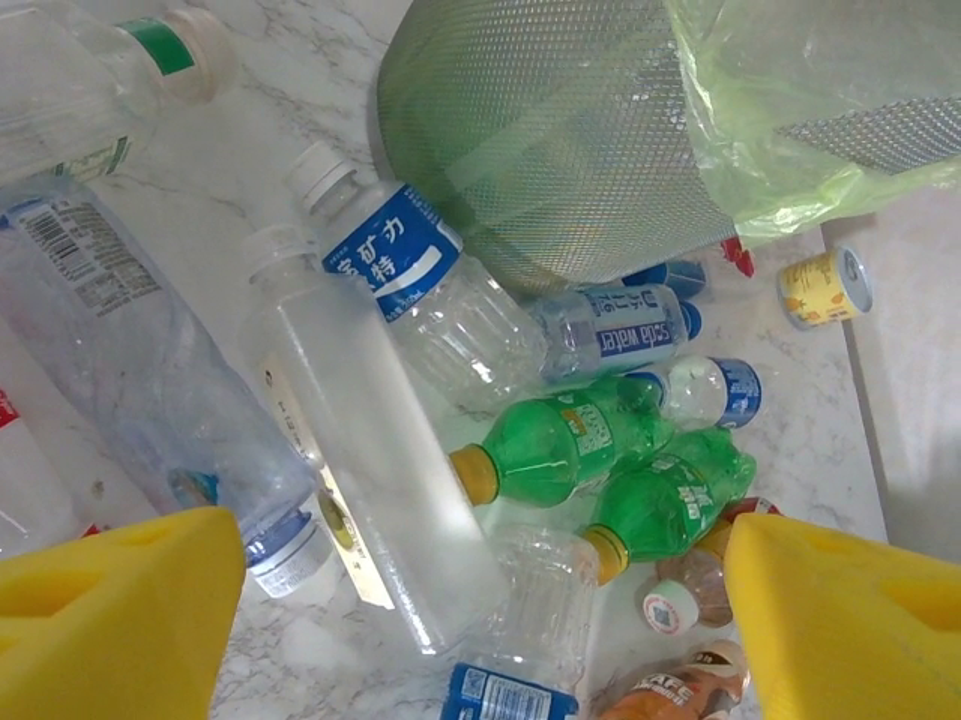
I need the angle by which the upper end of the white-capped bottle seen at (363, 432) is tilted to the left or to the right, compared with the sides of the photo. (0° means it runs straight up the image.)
to the left by 24 degrees
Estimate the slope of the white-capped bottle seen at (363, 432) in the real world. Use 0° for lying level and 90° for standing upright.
2 degrees
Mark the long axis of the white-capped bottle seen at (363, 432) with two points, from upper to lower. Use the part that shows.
(271, 226) and (459, 641)
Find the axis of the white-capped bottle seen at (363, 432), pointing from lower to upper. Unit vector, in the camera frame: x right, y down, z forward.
(-0.42, -0.91, 0.02)
